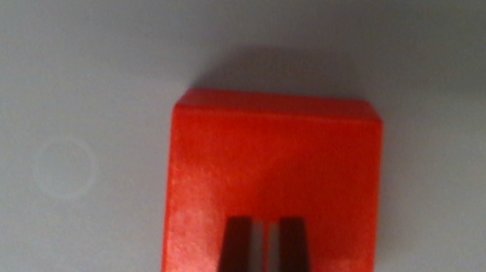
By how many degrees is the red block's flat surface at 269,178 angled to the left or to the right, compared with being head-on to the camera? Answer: 1 degree to the left.
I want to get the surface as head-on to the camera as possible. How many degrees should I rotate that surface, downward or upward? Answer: Turn it 15 degrees upward.
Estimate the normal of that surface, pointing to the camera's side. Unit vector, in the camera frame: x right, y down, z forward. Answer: [-0.05, 0.20, -0.98]
